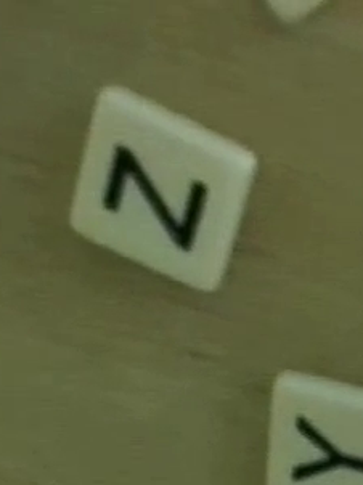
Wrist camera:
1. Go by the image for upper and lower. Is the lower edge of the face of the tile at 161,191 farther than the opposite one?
yes
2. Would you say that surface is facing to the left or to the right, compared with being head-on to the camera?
left
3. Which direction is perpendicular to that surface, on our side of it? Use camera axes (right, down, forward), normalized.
(-0.38, 0.24, -0.89)
